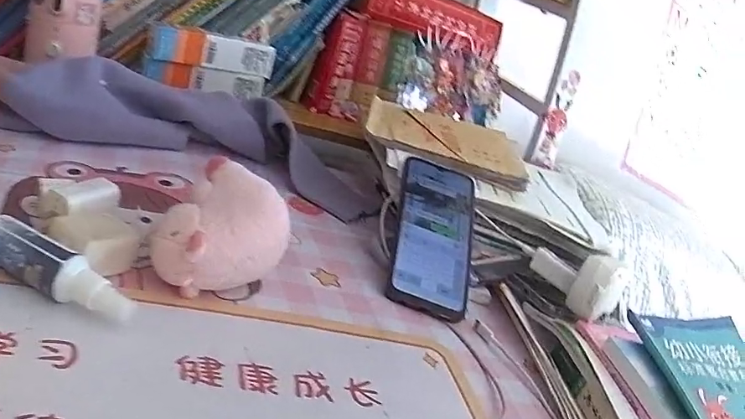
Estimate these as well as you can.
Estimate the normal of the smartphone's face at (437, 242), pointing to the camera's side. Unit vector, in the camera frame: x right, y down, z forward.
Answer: (0.26, -0.58, -0.77)
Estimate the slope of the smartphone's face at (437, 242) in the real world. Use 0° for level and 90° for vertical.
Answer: 31°.
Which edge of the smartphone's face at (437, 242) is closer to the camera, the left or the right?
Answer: Left.
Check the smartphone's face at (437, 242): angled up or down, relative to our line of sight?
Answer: Up.
